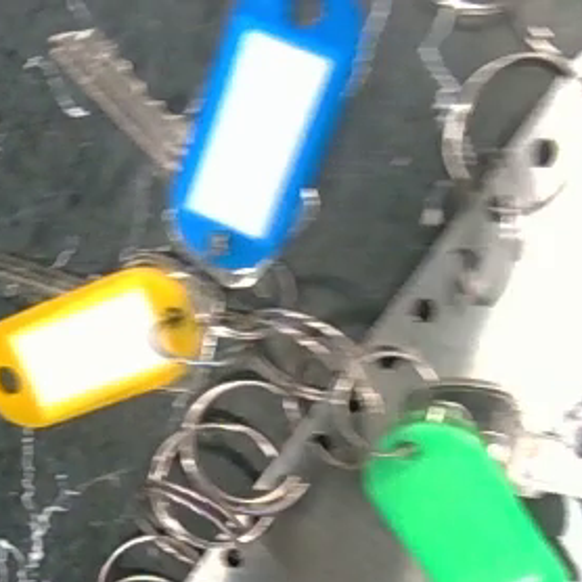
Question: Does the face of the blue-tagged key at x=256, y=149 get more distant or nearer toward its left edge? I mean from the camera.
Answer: More distant

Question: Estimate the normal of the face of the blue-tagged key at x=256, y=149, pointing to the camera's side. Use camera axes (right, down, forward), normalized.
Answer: [-0.24, 0.09, -0.97]

